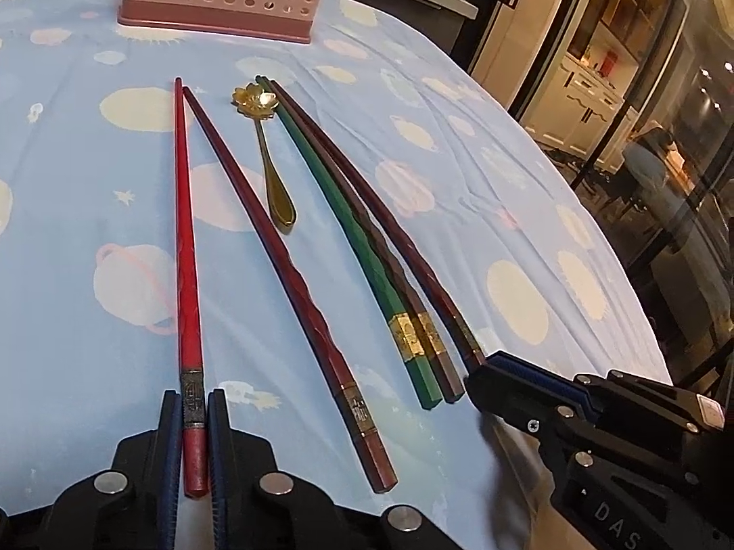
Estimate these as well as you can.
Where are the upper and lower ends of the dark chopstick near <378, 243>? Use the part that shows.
<279, 96> and <457, 400>
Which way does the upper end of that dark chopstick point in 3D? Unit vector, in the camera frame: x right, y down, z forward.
[-0.43, -0.79, 0.44]
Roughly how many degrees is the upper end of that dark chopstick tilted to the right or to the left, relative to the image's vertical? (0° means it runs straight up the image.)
30° left
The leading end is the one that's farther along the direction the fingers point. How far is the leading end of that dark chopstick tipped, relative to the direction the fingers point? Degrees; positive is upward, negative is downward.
41
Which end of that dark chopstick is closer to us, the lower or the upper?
lower
